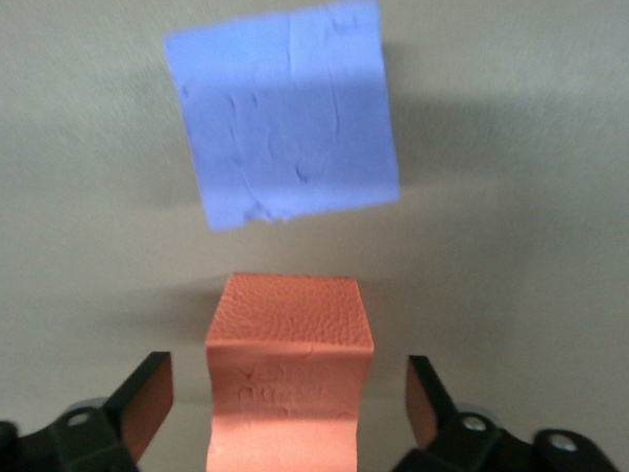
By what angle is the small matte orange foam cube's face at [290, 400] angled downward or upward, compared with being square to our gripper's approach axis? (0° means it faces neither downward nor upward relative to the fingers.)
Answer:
down by 10 degrees
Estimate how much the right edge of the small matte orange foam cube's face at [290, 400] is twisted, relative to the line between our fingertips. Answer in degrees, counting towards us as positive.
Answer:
-2
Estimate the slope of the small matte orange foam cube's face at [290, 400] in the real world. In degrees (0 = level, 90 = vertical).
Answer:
0 degrees
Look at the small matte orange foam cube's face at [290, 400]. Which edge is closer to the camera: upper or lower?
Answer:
upper
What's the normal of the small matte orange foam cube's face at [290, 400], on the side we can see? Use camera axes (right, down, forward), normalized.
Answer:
x=0.03, y=0.28, z=-0.96
